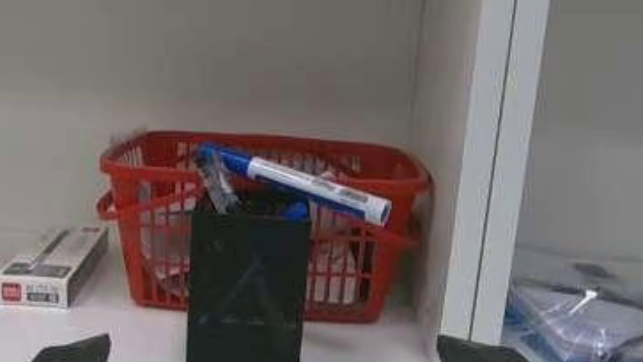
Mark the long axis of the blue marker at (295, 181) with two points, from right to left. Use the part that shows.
(389, 214) and (202, 149)
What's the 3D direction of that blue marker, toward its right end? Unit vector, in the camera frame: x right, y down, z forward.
(0.89, 0.30, -0.35)
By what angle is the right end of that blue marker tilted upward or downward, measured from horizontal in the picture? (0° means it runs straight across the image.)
downward by 19 degrees
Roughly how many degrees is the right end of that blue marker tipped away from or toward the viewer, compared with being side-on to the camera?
toward the viewer by 23 degrees
